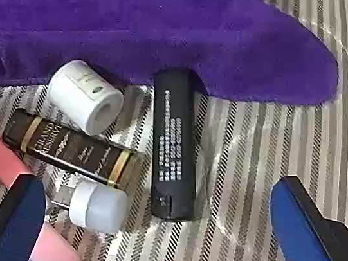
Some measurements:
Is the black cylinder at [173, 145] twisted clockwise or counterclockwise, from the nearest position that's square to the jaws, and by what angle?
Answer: 0°
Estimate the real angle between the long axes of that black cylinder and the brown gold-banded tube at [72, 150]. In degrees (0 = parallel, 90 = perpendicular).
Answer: 69°
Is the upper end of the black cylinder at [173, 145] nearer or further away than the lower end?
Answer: further away
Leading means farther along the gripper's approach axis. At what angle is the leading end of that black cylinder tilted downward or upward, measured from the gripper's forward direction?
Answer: up by 49°
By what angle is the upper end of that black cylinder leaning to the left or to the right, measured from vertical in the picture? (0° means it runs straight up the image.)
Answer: left by 1°
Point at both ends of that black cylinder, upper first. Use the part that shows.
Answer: [172, 69] and [174, 221]
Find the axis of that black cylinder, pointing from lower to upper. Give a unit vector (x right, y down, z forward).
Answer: x=-0.02, y=-0.95, z=0.32
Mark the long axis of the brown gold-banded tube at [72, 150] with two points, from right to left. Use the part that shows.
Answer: [141, 175] and [5, 123]
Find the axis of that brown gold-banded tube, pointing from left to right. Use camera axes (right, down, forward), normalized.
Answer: x=0.93, y=0.28, z=-0.22
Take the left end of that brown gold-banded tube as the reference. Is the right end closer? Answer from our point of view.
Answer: yes
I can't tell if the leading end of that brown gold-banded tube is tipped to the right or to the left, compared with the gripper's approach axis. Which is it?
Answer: left
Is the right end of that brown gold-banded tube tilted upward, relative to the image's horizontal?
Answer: no
